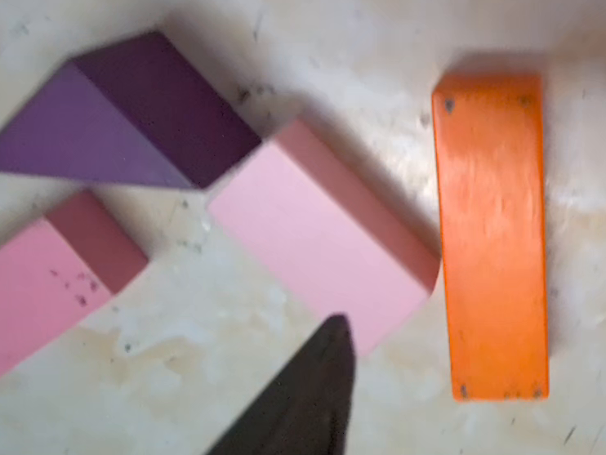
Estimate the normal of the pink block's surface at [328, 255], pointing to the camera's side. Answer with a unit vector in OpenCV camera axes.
x=-0.32, y=0.47, z=-0.82
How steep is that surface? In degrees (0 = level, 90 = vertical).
1 degree
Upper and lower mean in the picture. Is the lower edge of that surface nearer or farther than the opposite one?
Farther
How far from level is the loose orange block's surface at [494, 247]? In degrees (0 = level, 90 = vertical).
1 degree
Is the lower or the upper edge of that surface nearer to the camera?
The upper edge
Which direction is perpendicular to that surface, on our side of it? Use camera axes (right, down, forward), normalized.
x=-0.32, y=0.47, z=-0.82
